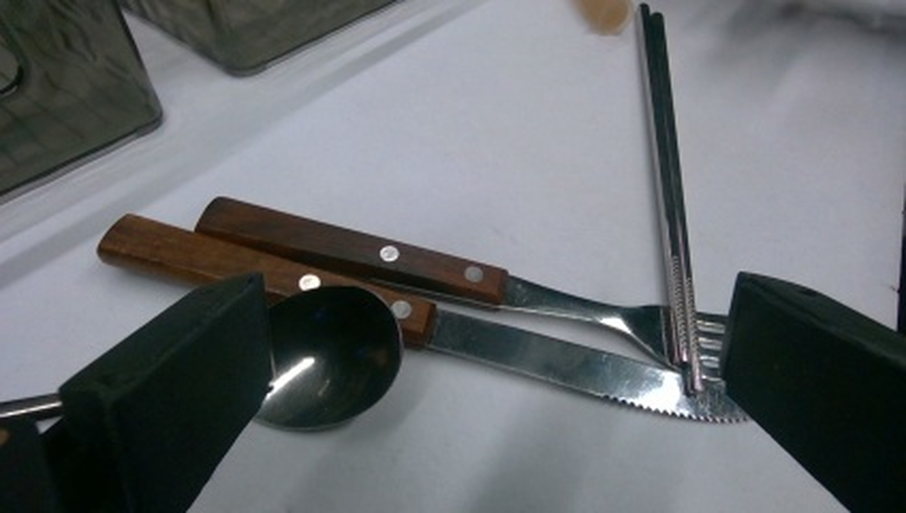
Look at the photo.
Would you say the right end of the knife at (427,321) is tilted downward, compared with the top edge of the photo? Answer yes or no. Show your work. Ends: right (745,417); left (108,223)
Result: Yes
